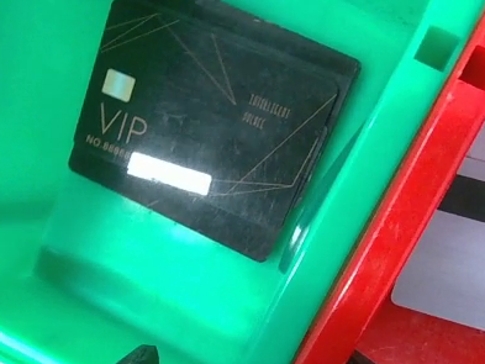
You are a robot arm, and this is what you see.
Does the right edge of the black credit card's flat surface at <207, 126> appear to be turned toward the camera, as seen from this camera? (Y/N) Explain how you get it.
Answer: Normal (right, down, forward): (-0.25, -0.03, -0.97)
Result: Y
